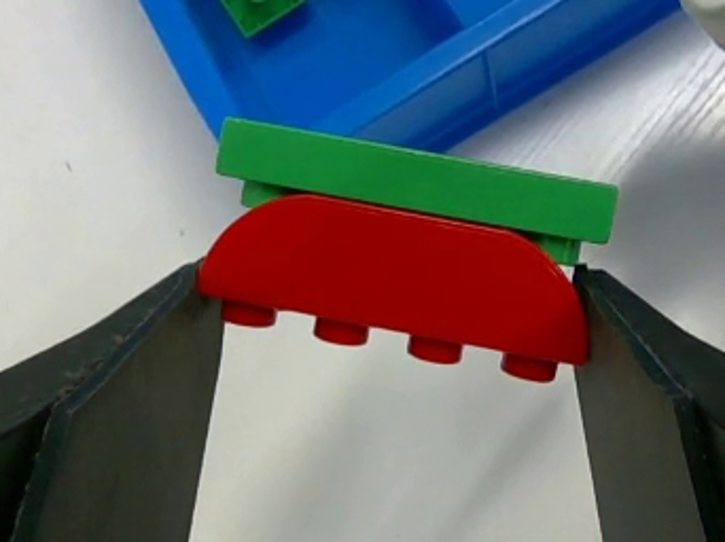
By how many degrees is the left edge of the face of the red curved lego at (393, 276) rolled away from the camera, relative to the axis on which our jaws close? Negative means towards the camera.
3
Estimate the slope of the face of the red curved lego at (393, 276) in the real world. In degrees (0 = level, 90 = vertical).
22 deg
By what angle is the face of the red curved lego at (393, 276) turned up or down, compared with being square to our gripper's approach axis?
Up by 43 deg
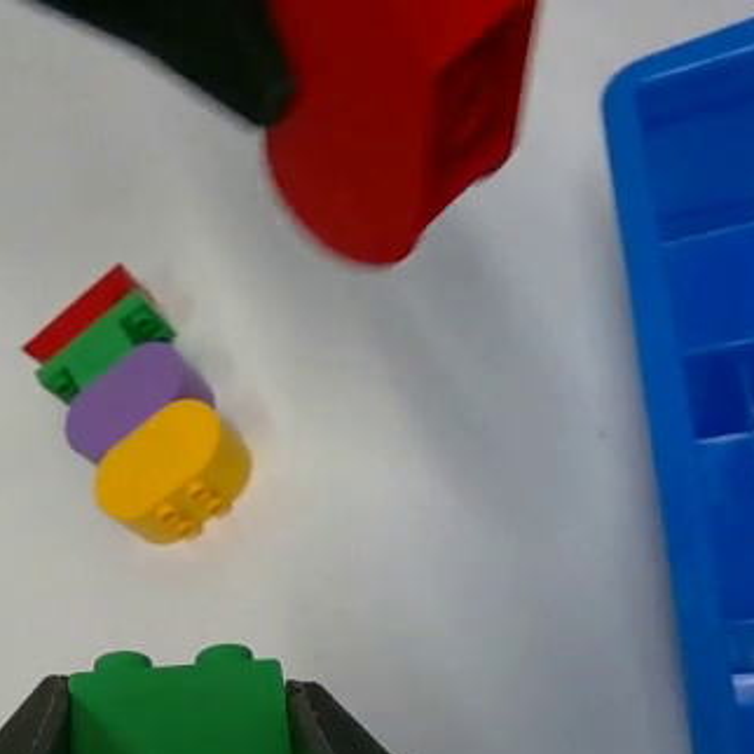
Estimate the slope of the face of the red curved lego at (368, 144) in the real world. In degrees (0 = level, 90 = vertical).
69 deg
